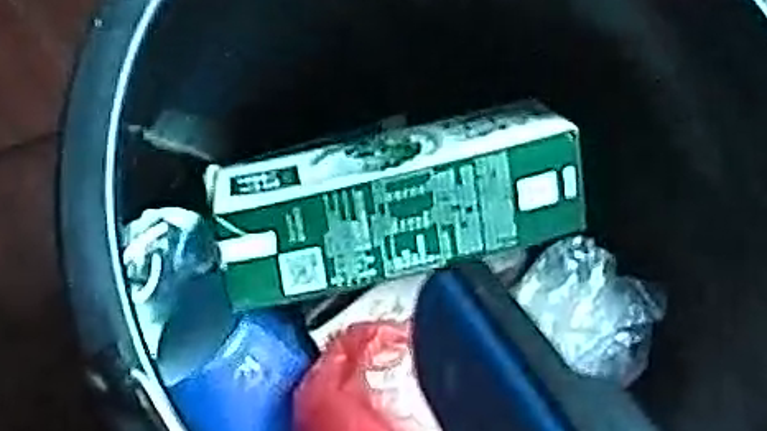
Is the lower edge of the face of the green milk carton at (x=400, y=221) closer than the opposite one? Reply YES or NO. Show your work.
Normal (right, down, forward): [0.12, 0.29, -0.95]
Result: NO
